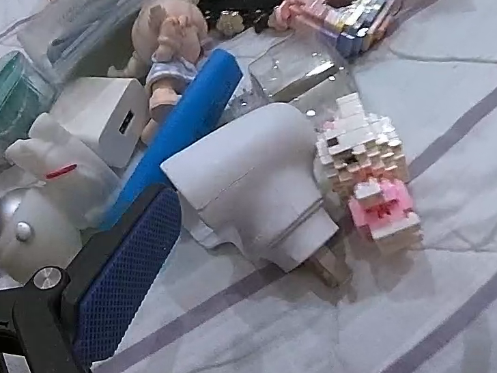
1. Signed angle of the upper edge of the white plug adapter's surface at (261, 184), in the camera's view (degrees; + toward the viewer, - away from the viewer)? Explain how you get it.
Normal (right, down, forward): x=0.36, y=-0.10, z=-0.93
Result: -6
